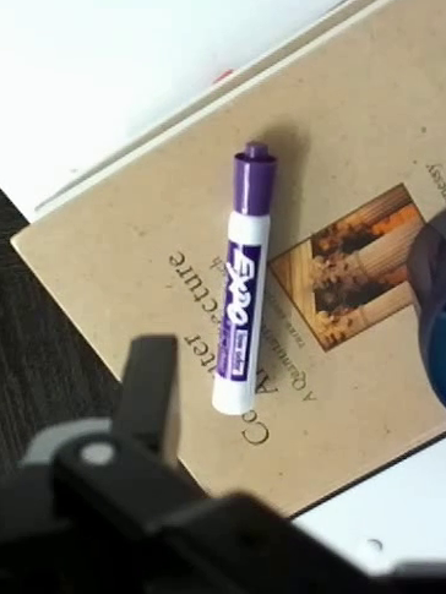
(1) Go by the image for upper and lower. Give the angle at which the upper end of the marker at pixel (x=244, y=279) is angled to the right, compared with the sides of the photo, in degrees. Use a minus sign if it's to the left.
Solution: 4
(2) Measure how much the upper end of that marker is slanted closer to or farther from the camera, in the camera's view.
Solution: 21° closer to the camera
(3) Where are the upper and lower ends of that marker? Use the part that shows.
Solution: (x=255, y=142) and (x=233, y=415)
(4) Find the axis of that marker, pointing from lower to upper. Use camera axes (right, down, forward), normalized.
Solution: [0.06, -0.93, -0.37]
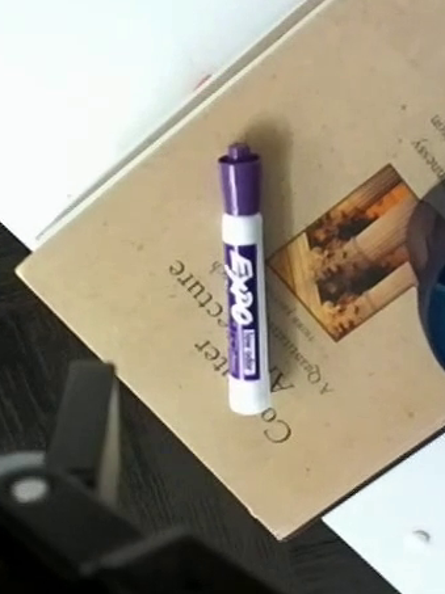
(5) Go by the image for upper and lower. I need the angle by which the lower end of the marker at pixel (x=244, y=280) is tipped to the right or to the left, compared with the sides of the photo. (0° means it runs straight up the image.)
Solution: 2° to the right
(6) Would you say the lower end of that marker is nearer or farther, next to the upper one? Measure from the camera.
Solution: Farther
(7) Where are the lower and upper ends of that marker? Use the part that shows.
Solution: (x=250, y=416) and (x=239, y=143)
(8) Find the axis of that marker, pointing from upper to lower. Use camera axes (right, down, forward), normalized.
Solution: [0.05, 0.93, 0.35]
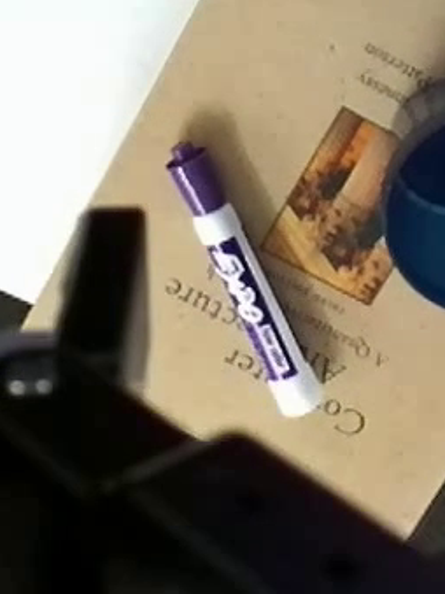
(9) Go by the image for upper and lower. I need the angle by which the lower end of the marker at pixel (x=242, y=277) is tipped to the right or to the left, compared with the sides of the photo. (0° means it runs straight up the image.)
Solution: 25° to the right
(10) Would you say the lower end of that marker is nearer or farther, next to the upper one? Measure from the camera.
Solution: Farther
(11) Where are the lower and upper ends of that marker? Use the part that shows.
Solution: (x=306, y=413) and (x=179, y=143)
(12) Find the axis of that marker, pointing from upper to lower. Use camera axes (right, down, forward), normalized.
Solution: [0.41, 0.86, 0.31]
